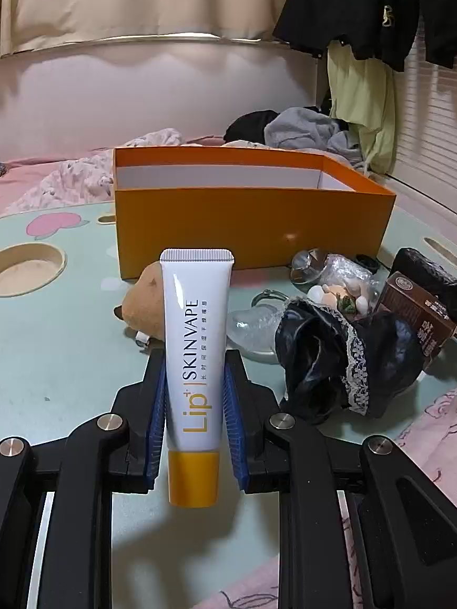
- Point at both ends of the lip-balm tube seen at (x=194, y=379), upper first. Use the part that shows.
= (x=193, y=248) and (x=194, y=507)
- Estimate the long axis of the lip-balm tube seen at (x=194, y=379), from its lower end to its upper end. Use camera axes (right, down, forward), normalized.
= [-0.04, -0.97, 0.25]
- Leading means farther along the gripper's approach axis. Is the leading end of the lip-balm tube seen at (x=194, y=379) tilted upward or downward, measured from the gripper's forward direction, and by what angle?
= 55° up.
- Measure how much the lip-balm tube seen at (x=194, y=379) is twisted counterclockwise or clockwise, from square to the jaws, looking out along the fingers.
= 0°.
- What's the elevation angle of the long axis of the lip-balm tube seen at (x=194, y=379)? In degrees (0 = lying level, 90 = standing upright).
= 37°.
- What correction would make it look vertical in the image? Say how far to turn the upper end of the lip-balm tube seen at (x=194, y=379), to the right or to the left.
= 0°.
